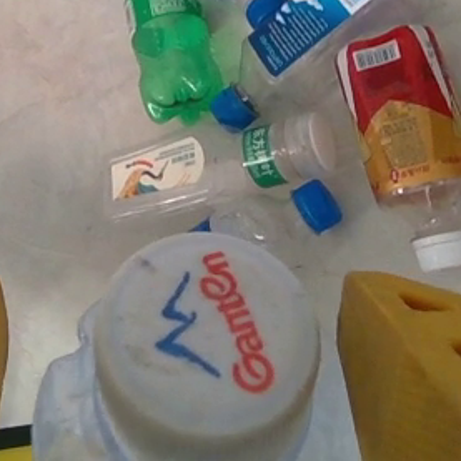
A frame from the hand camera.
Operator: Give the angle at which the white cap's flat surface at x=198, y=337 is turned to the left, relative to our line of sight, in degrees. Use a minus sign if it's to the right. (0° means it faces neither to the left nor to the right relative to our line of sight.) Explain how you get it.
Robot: Normal (right, down, forward): x=0.00, y=-0.63, z=-0.78
Result: 2
